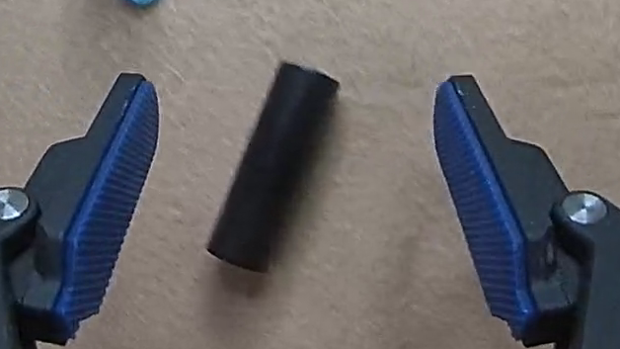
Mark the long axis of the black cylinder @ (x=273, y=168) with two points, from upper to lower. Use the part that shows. (x=314, y=70) and (x=232, y=264)
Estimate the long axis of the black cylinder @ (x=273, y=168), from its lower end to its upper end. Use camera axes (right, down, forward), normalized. (0.37, -0.93, -0.06)
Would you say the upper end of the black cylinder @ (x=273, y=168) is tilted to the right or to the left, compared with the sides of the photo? right
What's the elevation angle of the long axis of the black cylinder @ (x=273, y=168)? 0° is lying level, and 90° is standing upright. 2 degrees
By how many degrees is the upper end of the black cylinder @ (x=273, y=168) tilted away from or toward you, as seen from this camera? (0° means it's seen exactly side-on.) 4 degrees toward
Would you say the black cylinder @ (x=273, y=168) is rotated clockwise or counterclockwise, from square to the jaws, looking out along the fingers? CW
